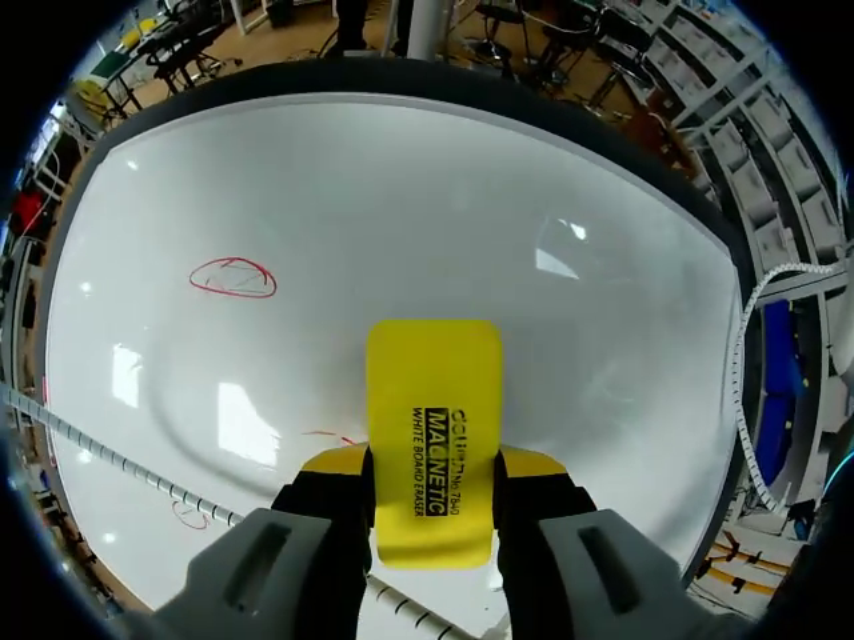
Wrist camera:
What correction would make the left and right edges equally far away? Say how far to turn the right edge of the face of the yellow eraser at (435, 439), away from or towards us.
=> Turn it 3 deg towards us.
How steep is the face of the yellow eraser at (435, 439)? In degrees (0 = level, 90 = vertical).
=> 5 deg.
